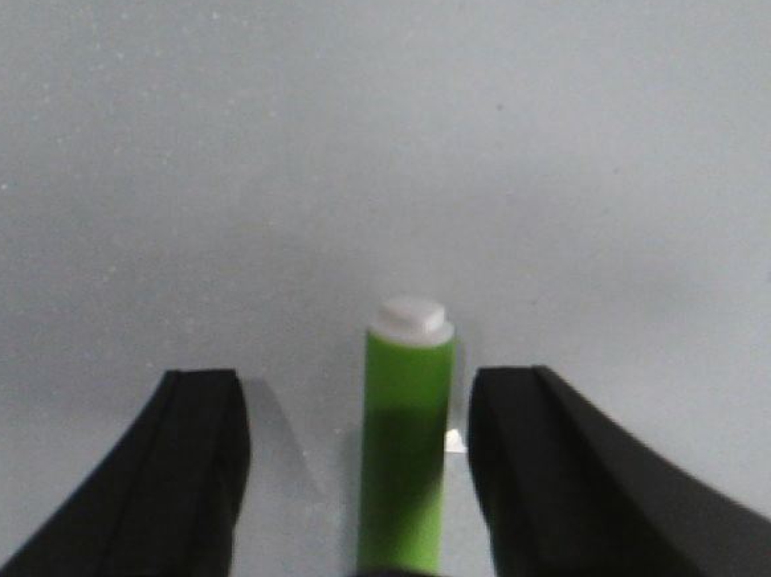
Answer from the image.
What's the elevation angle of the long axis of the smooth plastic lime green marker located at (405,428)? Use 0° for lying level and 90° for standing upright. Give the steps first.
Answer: Ends: upper (413,297); lower (396,575)
Axis, lower to upper (right, down, forward): [0.05, -0.95, -0.29]
Up: [0.08, 0.24, -0.97]
Result: 3 degrees
